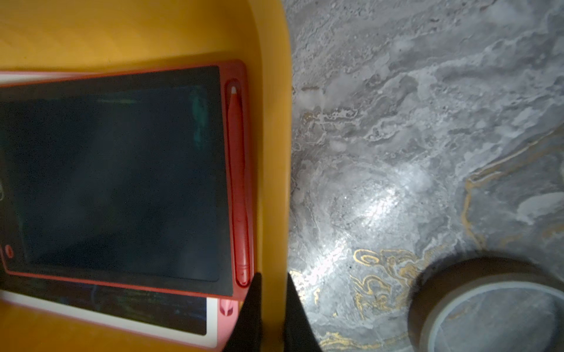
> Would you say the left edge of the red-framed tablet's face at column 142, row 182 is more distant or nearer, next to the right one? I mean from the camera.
More distant
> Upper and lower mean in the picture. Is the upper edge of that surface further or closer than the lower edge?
Closer
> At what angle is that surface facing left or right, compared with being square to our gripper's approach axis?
Left by 9°
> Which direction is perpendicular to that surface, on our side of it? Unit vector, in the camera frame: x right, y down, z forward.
x=-0.12, y=0.17, z=-0.98
